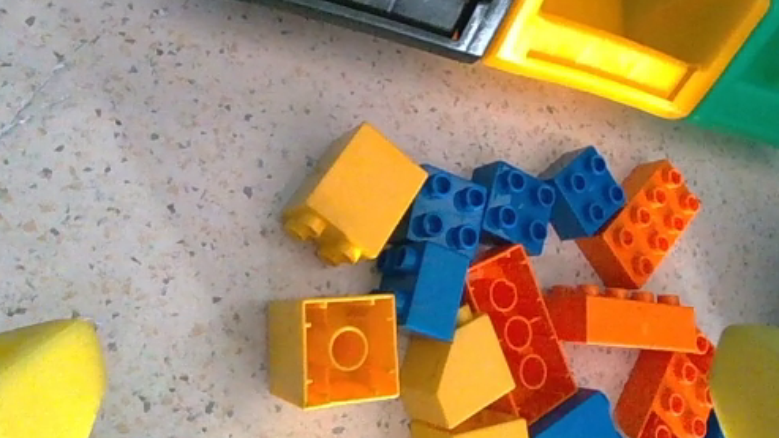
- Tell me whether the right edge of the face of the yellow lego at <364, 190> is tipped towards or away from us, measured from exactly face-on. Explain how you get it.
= Normal (right, down, forward): (0.41, -0.12, -0.90)
Result: Away.
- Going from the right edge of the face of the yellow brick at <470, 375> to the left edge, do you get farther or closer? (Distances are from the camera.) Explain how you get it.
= Normal (right, down, forward): (0.41, -0.13, -0.90)
Result: Closer.
